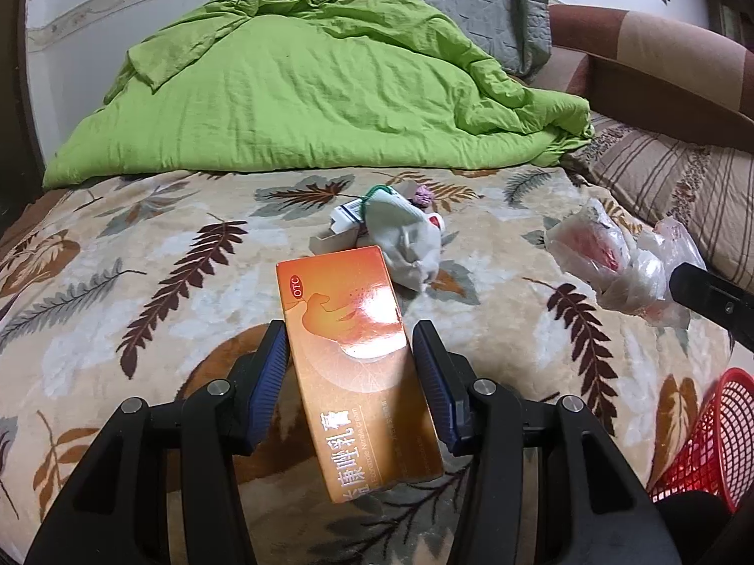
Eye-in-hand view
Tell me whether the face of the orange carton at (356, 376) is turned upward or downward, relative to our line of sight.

Up.

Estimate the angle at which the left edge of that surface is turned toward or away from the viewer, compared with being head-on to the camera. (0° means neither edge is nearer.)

7° toward.

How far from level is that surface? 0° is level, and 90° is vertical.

23°.

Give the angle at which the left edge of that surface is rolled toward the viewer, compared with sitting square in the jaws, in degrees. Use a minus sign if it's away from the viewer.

6

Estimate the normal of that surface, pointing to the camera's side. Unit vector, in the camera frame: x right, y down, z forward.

[0.18, -0.44, -0.88]

